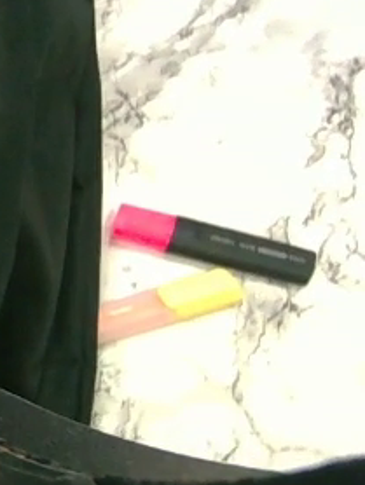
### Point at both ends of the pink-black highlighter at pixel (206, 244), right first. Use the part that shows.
(314, 270) and (113, 220)

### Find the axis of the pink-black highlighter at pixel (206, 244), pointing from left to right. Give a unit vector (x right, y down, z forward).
[0.96, 0.28, 0.07]

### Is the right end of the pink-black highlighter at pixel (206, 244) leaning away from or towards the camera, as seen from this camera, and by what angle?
5 degrees away.

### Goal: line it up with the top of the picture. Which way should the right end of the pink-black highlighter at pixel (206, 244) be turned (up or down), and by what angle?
Turn it 14 degrees up.

